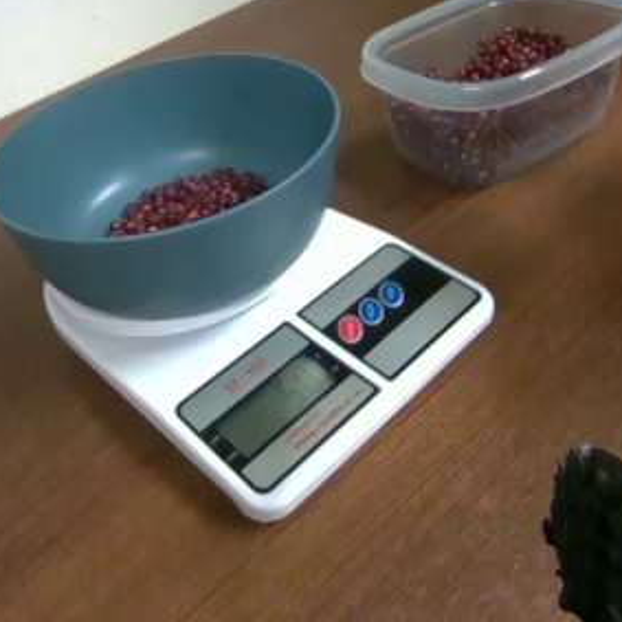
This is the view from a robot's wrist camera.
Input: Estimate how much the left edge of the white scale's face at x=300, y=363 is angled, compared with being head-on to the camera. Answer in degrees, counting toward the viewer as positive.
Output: -3
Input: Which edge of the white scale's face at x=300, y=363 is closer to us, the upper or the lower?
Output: The lower edge.
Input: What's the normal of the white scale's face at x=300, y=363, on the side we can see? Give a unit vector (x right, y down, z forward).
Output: [-0.03, -0.68, -0.74]
